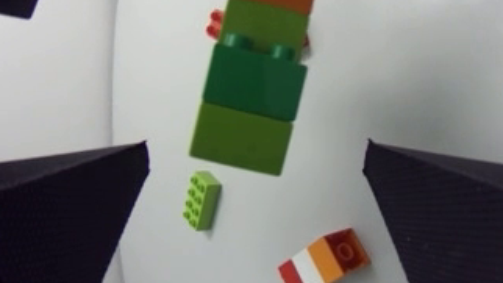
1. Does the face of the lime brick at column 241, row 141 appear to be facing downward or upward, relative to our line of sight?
downward
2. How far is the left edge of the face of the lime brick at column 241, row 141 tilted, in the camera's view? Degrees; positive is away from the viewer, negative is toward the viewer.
-1
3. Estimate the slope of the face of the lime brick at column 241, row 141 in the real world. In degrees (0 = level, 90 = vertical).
56°
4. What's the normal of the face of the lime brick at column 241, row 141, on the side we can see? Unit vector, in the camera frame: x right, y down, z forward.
(0.04, 0.23, -0.97)
